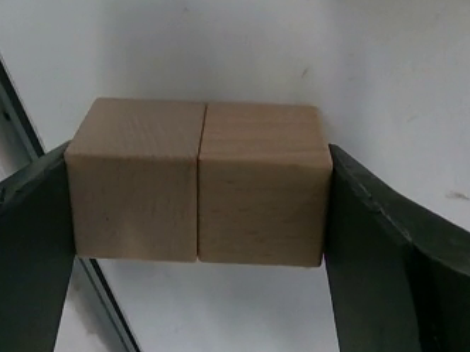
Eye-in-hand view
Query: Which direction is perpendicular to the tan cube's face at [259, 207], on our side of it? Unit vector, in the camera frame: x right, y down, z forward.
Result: (-0.03, 0.52, -0.85)
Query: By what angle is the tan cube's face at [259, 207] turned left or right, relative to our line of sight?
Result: 0 degrees
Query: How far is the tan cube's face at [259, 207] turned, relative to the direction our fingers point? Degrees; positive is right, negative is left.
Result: -3
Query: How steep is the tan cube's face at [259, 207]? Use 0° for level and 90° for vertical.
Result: 2 degrees
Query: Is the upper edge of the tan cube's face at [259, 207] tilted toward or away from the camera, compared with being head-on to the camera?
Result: toward
